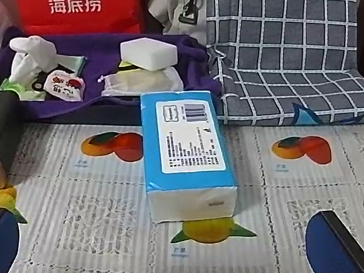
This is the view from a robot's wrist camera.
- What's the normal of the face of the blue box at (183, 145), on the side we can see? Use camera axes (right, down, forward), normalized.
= x=0.04, y=-0.73, z=-0.69
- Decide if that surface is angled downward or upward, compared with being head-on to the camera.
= Up.
